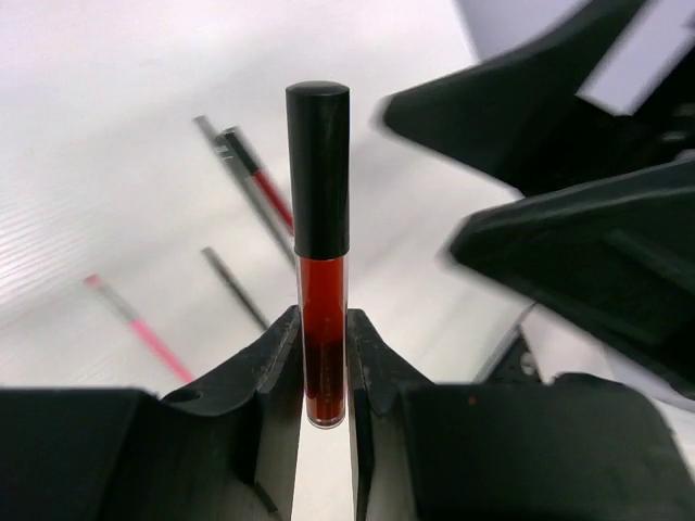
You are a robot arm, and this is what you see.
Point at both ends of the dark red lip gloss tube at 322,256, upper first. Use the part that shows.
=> 319,81 and 325,428
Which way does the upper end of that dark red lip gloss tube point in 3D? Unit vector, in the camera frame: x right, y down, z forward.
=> (0.02, -0.85, -0.53)
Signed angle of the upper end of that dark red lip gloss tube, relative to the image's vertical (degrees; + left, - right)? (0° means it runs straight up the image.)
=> 1
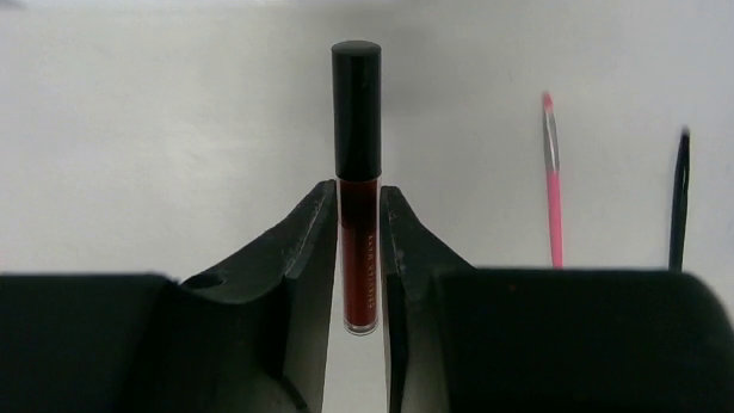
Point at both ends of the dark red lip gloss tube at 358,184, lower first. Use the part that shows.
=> 360,334 and 356,41
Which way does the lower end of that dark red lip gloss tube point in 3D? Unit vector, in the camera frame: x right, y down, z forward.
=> (0.00, 0.83, 0.56)
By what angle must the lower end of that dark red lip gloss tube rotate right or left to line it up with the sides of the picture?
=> turn it left by 1 degree
